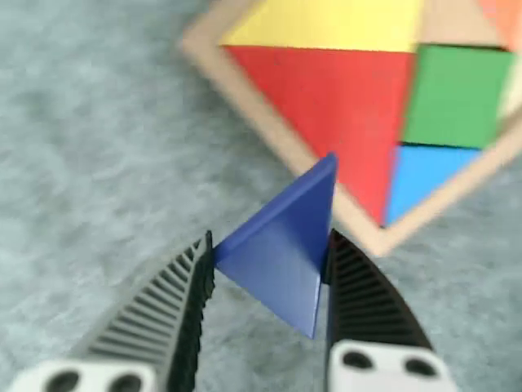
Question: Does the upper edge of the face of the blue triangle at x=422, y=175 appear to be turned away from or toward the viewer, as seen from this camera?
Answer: toward the viewer

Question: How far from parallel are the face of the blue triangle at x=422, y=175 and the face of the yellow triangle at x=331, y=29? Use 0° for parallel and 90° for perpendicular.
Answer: 2 degrees

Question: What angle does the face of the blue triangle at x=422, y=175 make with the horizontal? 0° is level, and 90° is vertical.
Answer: 2 degrees

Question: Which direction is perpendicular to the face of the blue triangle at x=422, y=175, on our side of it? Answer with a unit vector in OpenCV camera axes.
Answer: [-0.03, 0.29, -0.96]

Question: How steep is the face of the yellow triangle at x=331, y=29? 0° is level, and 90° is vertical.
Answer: 1 degree

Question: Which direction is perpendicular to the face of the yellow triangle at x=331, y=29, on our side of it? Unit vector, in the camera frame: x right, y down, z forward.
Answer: [0.00, 0.31, -0.95]

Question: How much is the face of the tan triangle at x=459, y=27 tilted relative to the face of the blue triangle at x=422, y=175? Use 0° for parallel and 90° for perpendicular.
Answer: 2 degrees

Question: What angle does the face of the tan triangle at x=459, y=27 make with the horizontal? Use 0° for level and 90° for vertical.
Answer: 1 degree

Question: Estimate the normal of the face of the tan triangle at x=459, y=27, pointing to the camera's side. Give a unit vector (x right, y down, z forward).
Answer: [0.01, 0.29, -0.96]

